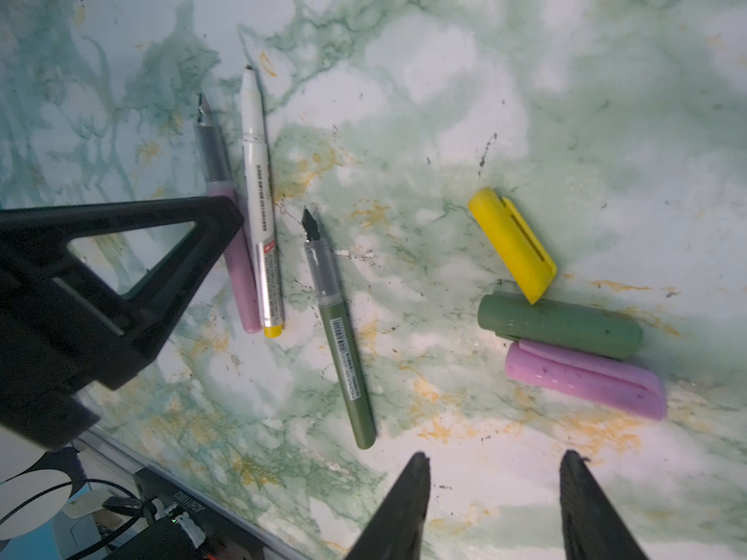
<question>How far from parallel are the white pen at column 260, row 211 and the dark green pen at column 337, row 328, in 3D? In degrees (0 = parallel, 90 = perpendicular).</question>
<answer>18°</answer>
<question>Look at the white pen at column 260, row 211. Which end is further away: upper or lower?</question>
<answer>Lower</answer>
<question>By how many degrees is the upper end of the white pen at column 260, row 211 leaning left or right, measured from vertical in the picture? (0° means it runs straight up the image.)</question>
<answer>6° left</answer>
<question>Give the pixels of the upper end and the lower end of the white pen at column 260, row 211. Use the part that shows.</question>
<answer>column 245, row 64 and column 273, row 337</answer>
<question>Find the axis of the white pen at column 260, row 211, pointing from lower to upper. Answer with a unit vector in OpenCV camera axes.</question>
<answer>[0.01, -0.94, -0.35]</answer>
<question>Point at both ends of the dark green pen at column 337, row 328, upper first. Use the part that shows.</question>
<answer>column 306, row 208 and column 368, row 448</answer>
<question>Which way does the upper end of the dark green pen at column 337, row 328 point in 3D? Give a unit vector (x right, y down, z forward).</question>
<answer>[-0.22, -0.97, -0.14]</answer>
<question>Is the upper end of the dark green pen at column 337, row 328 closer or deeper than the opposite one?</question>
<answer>Closer</answer>
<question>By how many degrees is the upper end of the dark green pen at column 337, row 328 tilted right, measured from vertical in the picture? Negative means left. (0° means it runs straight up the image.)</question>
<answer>-14</answer>
